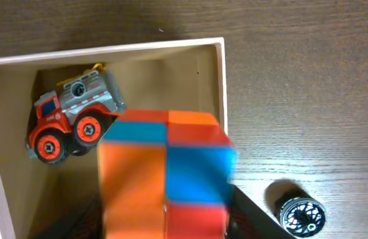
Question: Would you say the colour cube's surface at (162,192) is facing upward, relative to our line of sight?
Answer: no

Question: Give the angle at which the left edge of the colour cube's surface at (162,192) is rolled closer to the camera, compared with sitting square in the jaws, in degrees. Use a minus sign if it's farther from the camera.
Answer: -1

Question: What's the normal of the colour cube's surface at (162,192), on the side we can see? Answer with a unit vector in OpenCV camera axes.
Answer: (0.09, 0.14, -0.99)

